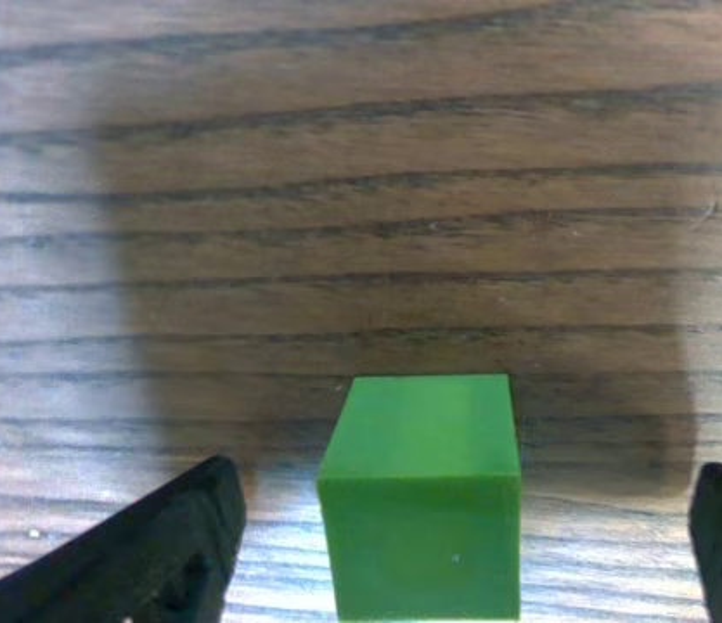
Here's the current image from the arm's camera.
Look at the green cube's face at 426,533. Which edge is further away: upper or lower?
lower
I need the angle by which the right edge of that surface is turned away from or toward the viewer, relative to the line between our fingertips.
2° away
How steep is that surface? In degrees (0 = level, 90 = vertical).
3°
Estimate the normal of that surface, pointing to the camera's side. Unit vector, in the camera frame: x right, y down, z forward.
x=-0.15, y=0.31, z=-0.94
